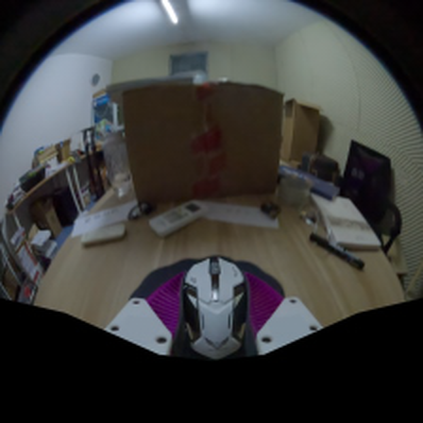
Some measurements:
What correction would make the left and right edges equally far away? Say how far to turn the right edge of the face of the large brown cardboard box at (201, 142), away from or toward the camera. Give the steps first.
Normal (right, down, forward): (0.18, 0.52, -0.84)
Result: Turn it 7 deg toward the camera
